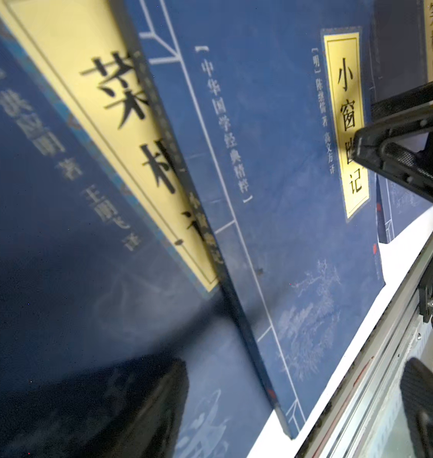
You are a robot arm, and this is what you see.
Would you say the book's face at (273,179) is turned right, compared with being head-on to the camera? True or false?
true

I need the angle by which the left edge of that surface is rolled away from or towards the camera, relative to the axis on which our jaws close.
48 deg towards

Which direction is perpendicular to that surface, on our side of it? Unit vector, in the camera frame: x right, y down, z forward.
[0.53, 0.13, -0.84]

